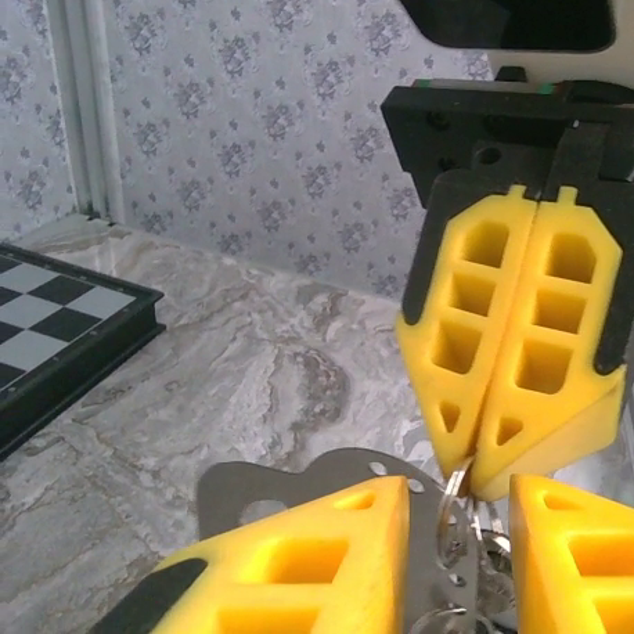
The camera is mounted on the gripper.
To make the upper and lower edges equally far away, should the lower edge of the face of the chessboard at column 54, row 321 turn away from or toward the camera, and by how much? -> turn it 55° away from the camera
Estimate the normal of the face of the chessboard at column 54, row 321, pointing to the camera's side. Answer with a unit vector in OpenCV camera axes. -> (0.08, -0.81, -0.58)
